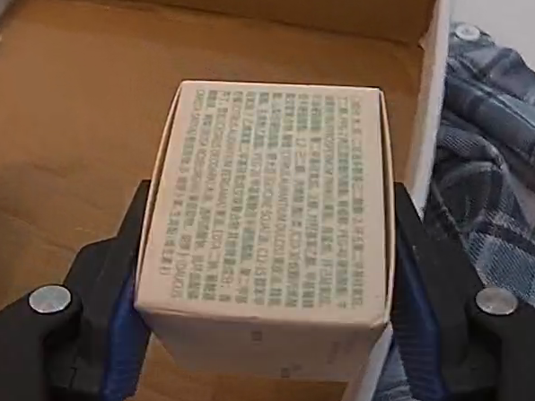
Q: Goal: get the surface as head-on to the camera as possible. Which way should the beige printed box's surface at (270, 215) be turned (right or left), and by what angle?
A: turn it 5° right
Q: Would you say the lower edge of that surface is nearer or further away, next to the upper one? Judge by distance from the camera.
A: nearer
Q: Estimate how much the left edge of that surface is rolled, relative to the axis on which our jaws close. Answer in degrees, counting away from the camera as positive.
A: 5
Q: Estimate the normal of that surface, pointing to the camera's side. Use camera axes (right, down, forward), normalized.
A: [-0.08, -0.50, -0.86]
